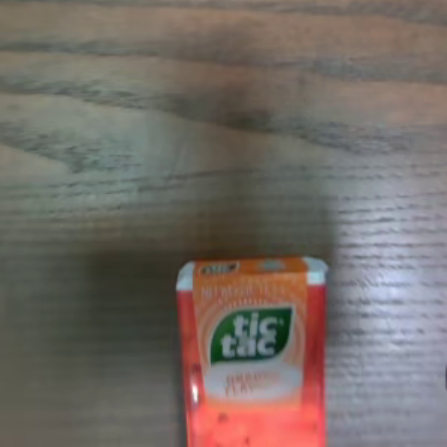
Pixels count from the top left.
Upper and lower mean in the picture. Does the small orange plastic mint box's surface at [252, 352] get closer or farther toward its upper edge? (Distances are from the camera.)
closer
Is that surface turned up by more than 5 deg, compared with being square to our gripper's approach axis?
yes
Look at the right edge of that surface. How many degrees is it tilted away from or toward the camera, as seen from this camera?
5 deg away from the camera
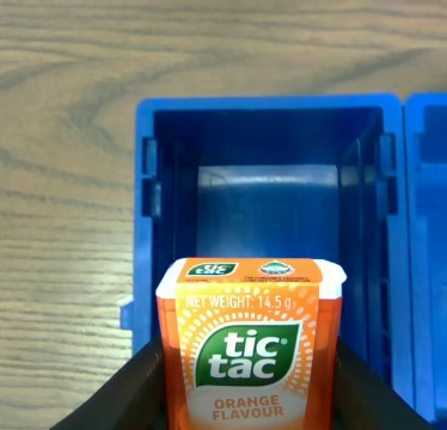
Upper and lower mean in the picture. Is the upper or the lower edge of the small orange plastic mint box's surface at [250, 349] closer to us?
the upper edge
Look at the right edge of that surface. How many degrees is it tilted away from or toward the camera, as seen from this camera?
1 deg toward the camera
